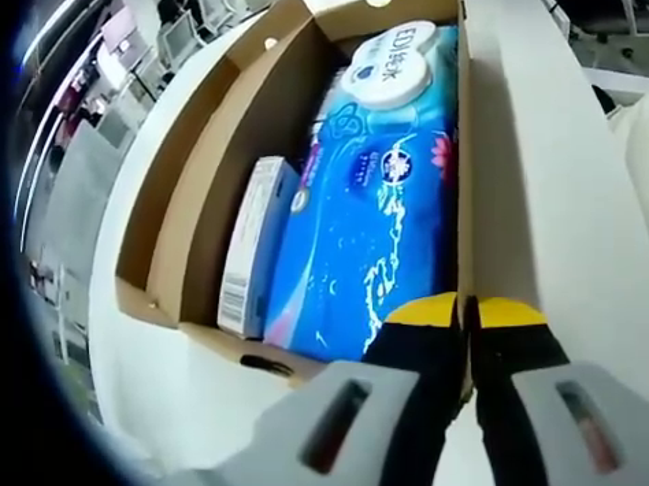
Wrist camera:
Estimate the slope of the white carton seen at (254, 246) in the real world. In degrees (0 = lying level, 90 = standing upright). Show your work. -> Ends: upper (283, 158); lower (238, 336)
Axis, lower to upper (right, down, forward): (0.21, -0.93, 0.28)
Up: (-0.51, -0.34, -0.79)
Result: 1°.
